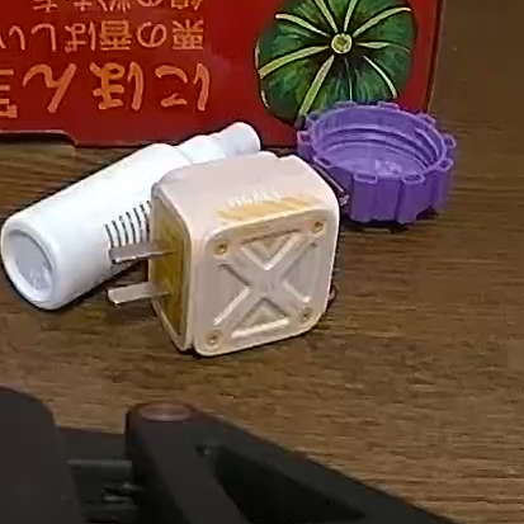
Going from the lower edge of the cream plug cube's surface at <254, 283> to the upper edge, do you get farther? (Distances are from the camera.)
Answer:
No
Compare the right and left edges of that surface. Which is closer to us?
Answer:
The left edge
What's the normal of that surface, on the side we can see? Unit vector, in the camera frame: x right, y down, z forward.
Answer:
x=0.43, y=0.49, z=-0.76
